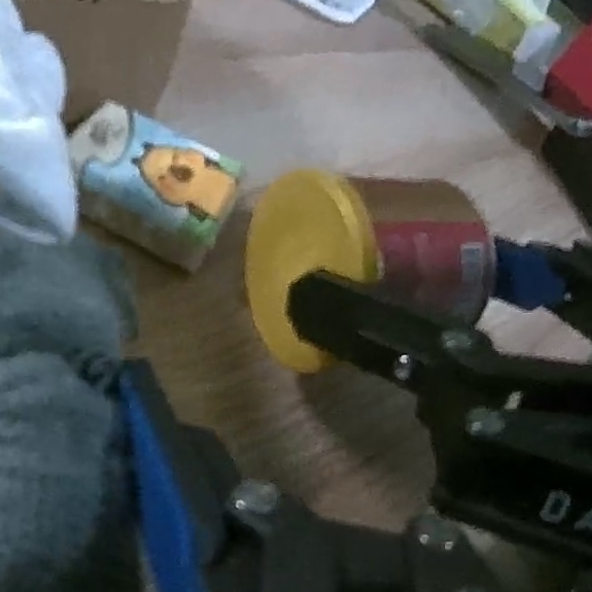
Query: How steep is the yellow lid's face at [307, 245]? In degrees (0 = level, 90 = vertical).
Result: 78 deg.
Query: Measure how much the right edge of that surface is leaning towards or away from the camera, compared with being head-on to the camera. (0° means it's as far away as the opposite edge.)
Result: Towards the camera by 37 deg.
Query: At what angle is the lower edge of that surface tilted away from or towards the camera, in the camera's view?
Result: Away from the camera by 1 deg.
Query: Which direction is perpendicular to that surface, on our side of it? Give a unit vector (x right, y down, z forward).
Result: x=-0.62, y=0.06, z=-0.78
